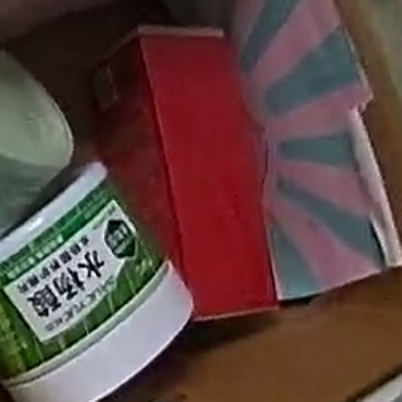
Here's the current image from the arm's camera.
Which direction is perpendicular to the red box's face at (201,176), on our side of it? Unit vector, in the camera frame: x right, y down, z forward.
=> (0.61, -0.23, -0.76)
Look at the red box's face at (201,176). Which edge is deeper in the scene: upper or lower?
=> the upper edge
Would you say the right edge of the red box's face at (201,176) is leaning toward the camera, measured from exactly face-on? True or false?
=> false
